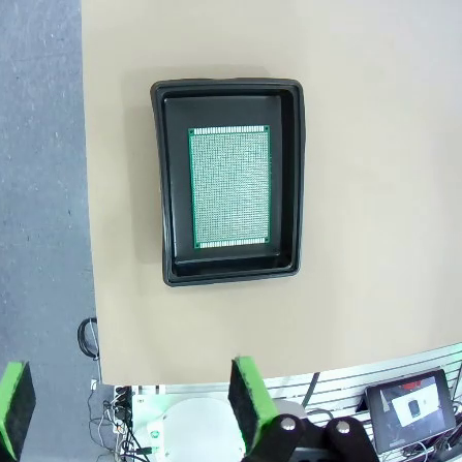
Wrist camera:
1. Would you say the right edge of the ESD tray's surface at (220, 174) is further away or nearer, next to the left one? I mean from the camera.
Further away.
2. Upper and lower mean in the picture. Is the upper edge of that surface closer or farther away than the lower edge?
Closer.
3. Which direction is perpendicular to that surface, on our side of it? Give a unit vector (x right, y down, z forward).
[0.23, 0.31, -0.92]
